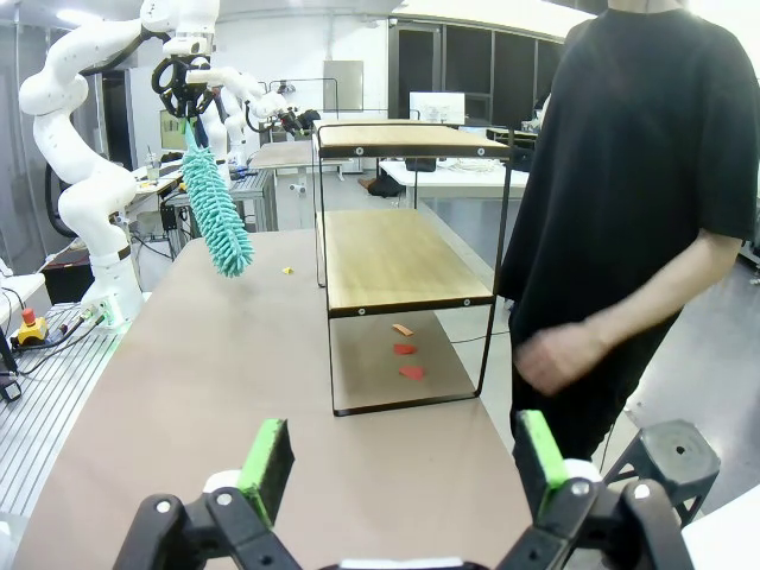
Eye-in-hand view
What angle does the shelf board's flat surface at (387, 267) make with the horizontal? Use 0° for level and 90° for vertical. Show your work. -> Normal (right, down, forward): x=-0.05, y=-0.89, z=-0.45
Up: x=-0.08, y=-0.91, z=-0.42
Result: 3 degrees
